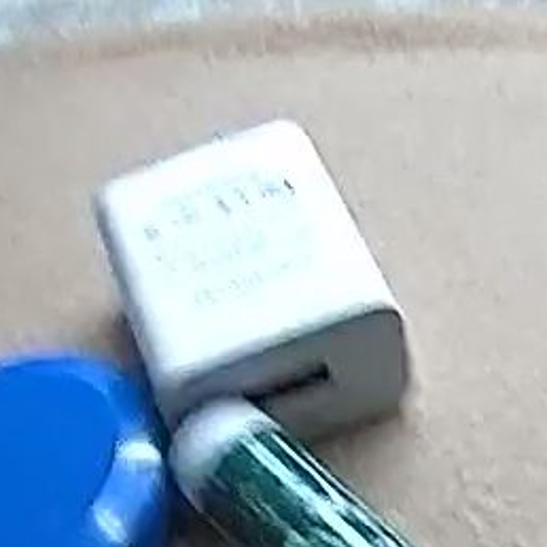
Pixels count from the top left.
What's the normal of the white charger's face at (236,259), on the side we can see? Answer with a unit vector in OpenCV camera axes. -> (-0.20, -0.71, -0.67)
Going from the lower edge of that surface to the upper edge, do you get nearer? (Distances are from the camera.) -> No.
